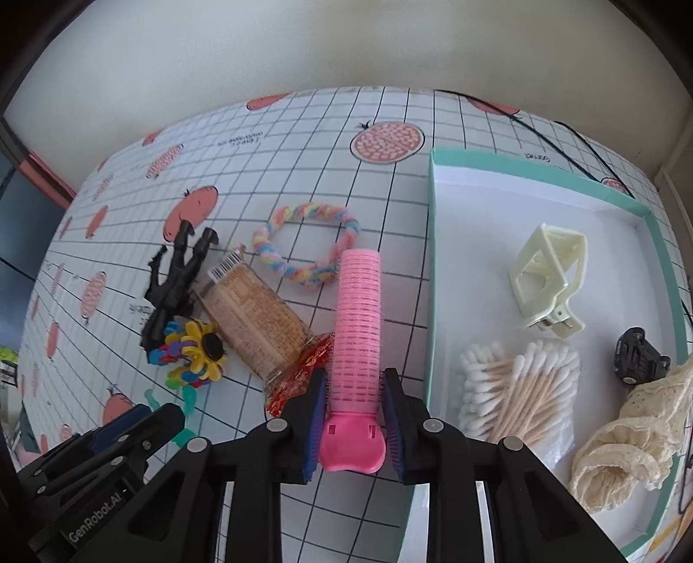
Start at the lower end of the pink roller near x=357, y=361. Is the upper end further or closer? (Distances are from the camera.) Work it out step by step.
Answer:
Ends: upper x=362, y=249; lower x=350, y=472
Axis, lower to upper (right, down, forward): [0.06, -0.90, 0.42]
Result: Further.
